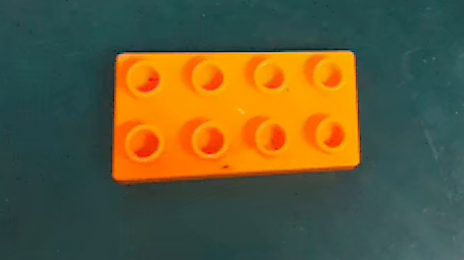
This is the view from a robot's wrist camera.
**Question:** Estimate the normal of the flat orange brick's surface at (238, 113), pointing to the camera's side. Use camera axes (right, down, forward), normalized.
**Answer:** (-0.04, -0.14, -0.99)

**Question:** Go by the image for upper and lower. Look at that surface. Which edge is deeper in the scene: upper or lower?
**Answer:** Upper

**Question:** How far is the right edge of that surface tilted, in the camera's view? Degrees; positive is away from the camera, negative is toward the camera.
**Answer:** -2

